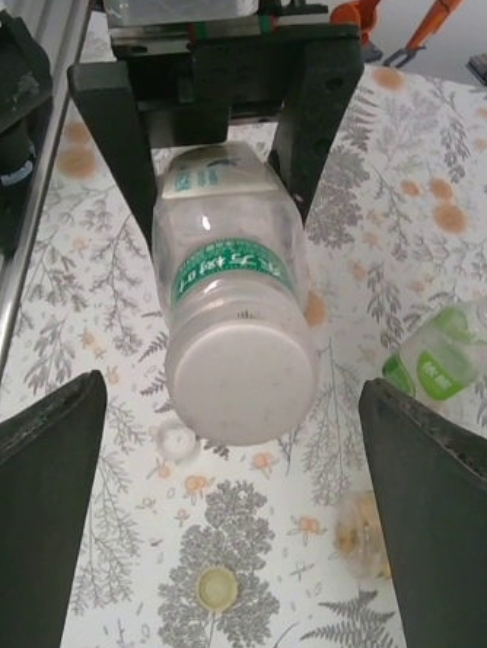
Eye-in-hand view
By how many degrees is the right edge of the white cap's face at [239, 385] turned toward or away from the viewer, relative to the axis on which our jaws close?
away from the viewer by 8 degrees
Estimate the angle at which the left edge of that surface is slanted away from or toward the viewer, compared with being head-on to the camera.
toward the viewer by 9 degrees
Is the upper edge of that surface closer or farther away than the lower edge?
closer
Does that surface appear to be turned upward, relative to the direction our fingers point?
yes
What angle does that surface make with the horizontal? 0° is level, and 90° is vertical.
51 degrees
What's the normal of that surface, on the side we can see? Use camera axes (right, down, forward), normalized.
(0.14, 0.42, -0.90)
